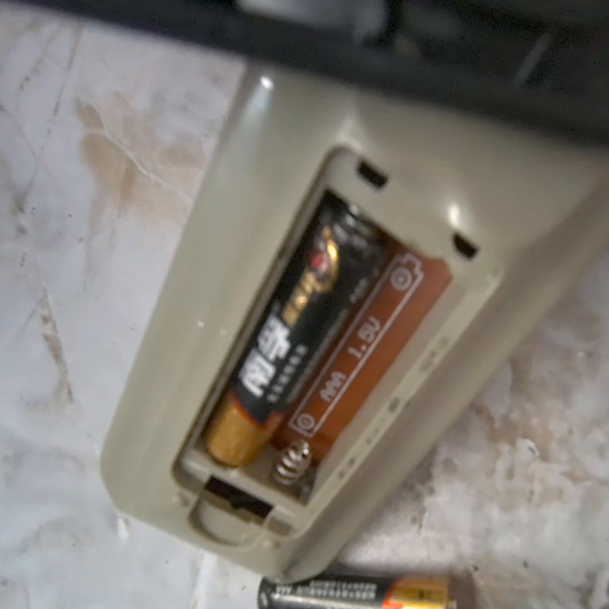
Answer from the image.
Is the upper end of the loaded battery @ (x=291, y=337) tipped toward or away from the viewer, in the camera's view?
Toward
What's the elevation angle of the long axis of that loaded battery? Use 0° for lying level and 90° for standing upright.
19 deg
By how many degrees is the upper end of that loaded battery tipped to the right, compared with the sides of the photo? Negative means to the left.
29
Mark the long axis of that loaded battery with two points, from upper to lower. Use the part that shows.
(x=360, y=211) and (x=221, y=463)
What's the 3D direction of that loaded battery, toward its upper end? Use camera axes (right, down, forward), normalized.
(0.47, -0.79, -0.39)
